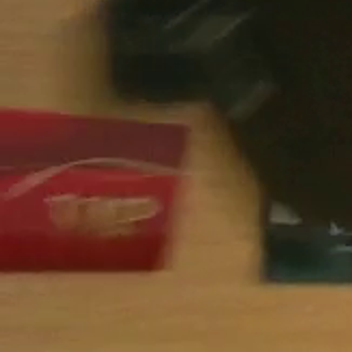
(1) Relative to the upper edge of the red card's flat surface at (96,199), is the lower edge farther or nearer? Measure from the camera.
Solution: Nearer.
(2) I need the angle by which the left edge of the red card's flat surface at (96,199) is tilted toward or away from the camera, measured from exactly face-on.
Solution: Toward the camera by 6°.
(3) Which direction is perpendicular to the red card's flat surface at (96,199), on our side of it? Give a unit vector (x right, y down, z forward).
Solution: (0.15, -0.41, -0.90)
